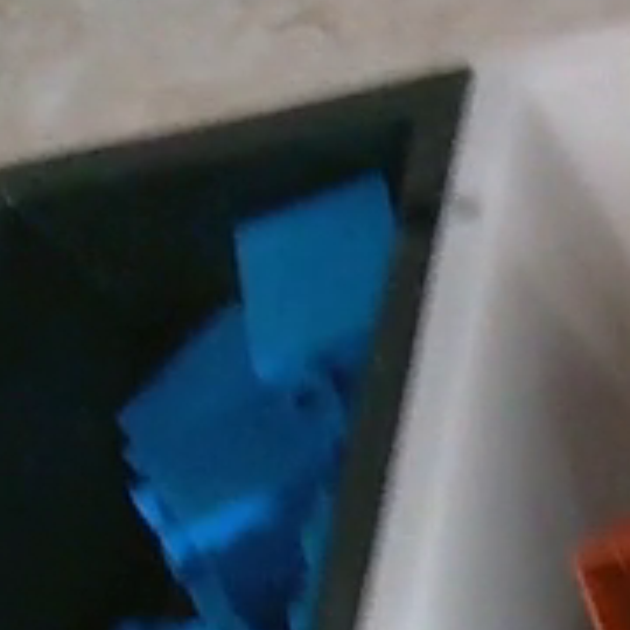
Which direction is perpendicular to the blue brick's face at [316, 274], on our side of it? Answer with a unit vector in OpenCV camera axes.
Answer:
x=-0.48, y=-0.61, z=-0.63
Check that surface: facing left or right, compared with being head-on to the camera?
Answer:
left
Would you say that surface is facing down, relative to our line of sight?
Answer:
no
